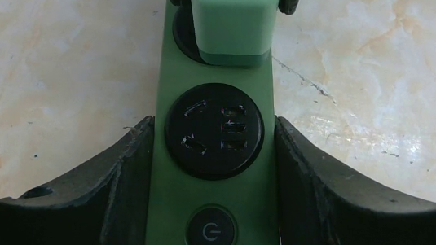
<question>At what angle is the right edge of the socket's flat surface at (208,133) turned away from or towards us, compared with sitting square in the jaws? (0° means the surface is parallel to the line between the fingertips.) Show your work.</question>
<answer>Normal (right, down, forward): (-0.01, -0.29, -0.96)
Line between the fingertips: (1.00, 0.00, 0.01)
Result: towards by 1 degree</answer>
